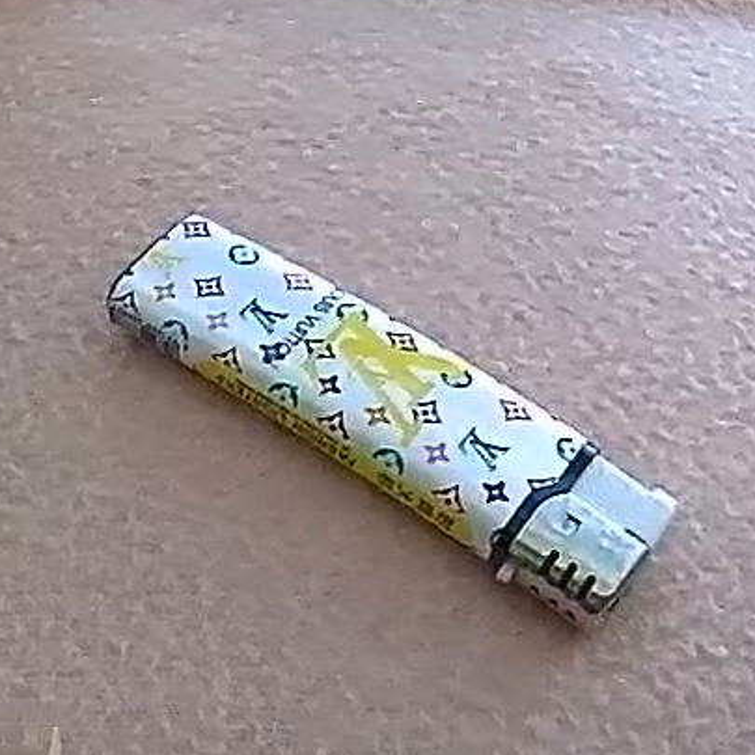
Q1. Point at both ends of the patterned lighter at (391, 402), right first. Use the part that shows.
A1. (637, 574) and (131, 251)

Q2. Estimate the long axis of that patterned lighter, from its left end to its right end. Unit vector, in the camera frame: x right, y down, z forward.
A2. x=0.82, y=0.50, z=-0.28

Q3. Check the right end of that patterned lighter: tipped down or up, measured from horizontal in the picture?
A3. Down.

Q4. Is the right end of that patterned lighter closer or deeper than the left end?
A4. Closer.

